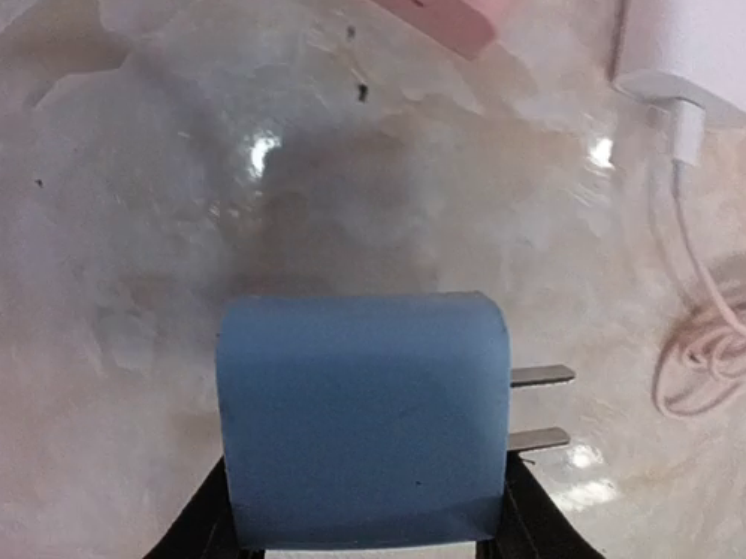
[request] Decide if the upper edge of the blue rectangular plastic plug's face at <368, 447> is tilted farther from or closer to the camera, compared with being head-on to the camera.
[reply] closer
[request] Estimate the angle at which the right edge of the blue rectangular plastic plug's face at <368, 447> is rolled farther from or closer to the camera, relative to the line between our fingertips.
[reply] farther by 2 degrees
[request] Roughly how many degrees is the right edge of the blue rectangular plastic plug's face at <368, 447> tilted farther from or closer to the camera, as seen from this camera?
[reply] farther by 3 degrees
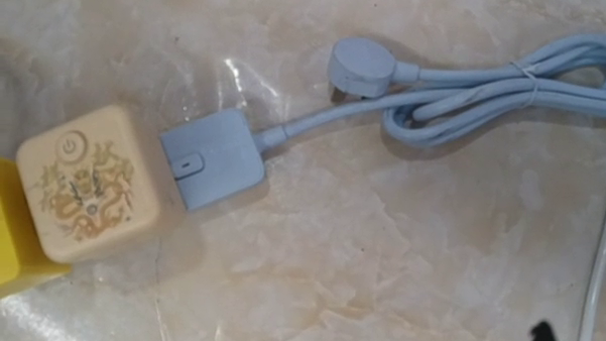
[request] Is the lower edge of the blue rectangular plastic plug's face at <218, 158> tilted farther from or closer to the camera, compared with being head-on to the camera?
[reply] closer
